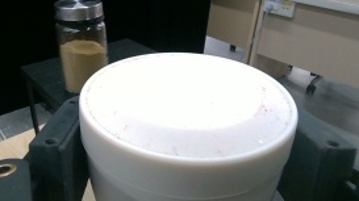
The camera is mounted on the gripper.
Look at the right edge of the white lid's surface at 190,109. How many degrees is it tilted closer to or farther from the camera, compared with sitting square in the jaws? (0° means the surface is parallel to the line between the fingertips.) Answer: 0°
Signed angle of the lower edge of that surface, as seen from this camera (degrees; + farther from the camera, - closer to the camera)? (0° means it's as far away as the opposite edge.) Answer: -54
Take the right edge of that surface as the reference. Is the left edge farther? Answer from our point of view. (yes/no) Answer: no
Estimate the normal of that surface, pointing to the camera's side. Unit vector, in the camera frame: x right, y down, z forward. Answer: (0.07, -0.82, -0.56)
